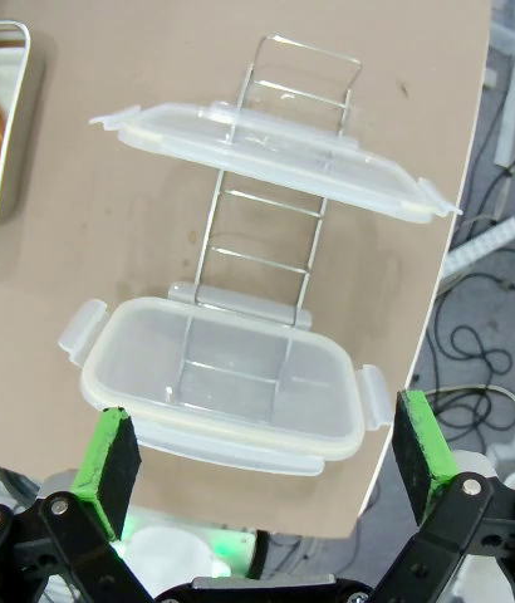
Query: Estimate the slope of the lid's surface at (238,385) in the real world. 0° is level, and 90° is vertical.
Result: 78°.
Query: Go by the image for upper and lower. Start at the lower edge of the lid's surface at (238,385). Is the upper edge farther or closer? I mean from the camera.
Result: Farther.
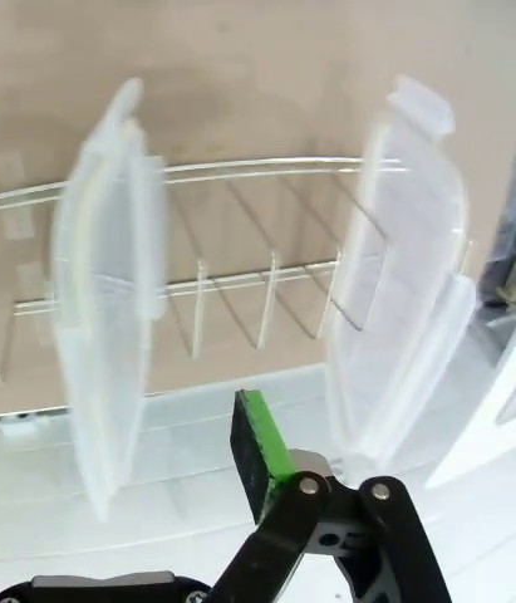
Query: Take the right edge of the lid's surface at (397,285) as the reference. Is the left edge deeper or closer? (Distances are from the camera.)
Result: Deeper.
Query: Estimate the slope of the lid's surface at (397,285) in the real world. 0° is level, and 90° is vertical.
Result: 74°.
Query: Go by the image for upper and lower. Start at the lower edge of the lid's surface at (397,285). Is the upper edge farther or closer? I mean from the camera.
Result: Farther.
